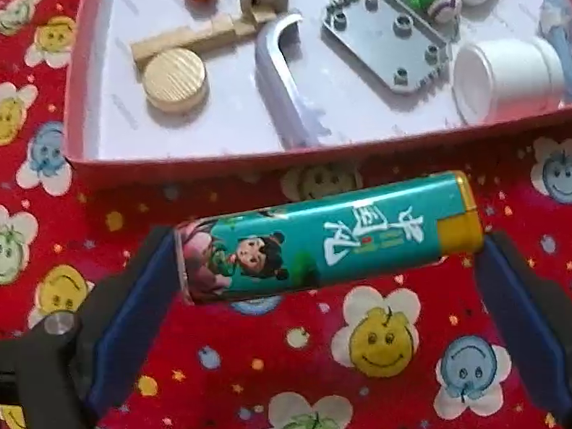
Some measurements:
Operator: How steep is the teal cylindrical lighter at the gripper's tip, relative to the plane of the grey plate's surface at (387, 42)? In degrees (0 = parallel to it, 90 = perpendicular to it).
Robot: 1 degree.
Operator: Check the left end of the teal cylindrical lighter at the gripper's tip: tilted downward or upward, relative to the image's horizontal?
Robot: Down.
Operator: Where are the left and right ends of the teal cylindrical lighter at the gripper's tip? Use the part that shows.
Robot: (179, 267) and (477, 211)
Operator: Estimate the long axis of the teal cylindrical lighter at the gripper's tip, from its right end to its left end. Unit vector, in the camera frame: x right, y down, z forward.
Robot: x=-0.98, y=0.17, z=0.04
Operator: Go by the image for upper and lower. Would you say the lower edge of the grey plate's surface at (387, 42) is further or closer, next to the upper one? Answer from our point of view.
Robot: Closer.
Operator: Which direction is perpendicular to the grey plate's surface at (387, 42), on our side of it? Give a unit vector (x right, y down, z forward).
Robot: x=-0.06, y=-0.24, z=-0.97
